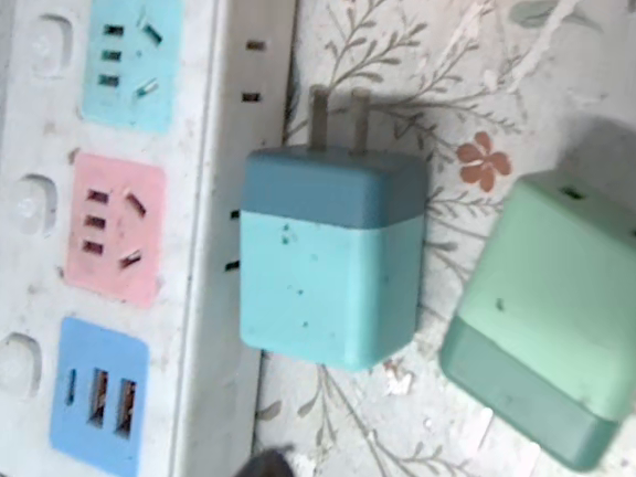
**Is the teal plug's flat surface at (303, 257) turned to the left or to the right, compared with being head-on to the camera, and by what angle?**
Left by 38°.

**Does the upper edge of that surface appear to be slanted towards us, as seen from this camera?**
Yep.

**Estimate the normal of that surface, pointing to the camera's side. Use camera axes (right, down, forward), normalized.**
[-0.60, 0.18, -0.78]

